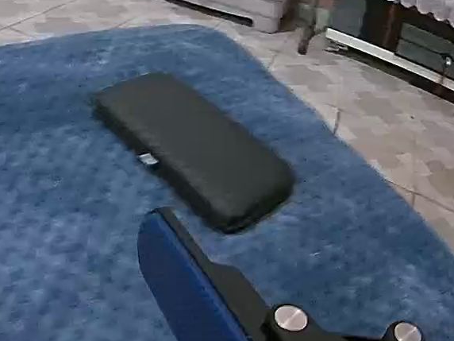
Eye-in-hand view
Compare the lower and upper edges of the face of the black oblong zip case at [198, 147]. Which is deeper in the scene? Upper
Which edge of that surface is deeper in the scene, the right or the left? Right
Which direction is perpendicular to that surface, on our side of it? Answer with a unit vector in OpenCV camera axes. (0.26, -0.73, -0.63)
